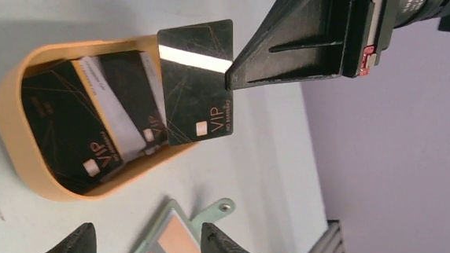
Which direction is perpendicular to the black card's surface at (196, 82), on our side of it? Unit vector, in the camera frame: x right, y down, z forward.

(0.38, 0.33, -0.86)

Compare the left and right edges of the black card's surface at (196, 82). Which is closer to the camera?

Left

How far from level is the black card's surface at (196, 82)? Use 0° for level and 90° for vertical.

47 degrees

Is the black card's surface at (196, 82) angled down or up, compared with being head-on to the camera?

Down

